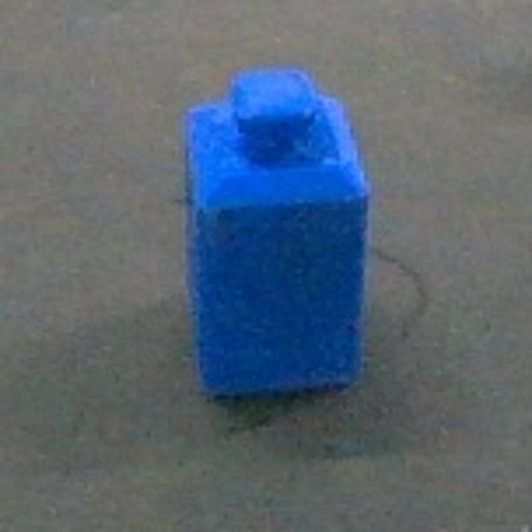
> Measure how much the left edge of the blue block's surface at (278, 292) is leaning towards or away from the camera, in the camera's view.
towards by 10 degrees
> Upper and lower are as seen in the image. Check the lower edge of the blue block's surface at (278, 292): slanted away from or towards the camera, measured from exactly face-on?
away
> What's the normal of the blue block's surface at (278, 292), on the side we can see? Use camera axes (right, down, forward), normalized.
[0.13, 0.64, -0.76]
